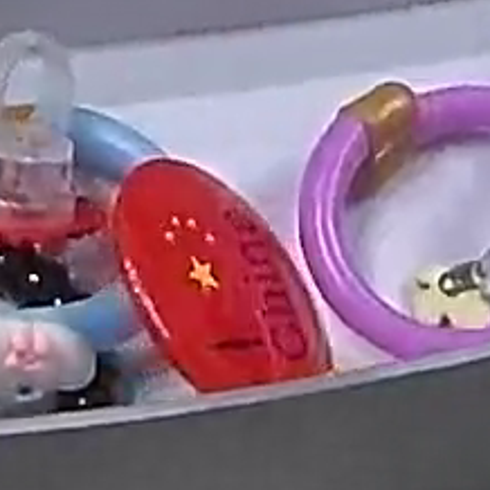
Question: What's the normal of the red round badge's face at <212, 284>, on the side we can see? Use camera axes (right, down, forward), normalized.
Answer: x=0.22, y=-0.53, z=-0.82

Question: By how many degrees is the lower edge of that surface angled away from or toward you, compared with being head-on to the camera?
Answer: toward by 31°

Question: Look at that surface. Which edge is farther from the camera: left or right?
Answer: right

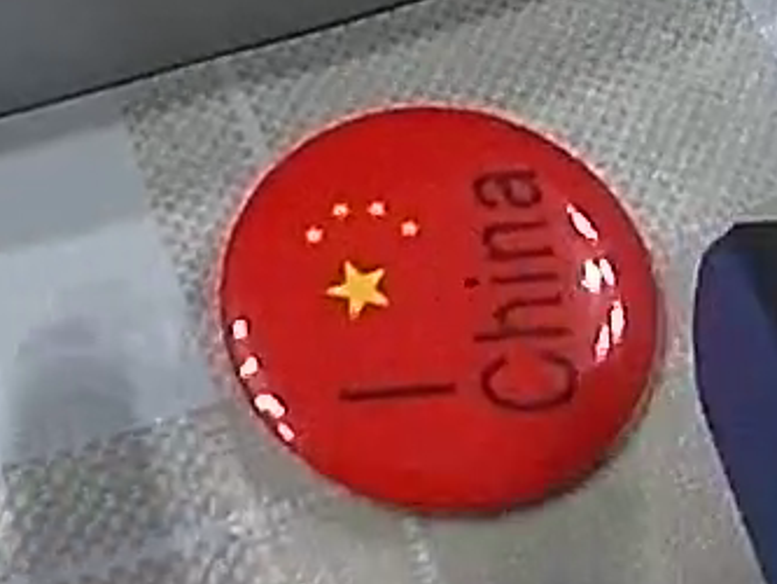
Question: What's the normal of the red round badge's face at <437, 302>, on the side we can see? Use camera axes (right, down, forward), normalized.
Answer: x=-0.02, y=-0.28, z=-0.96

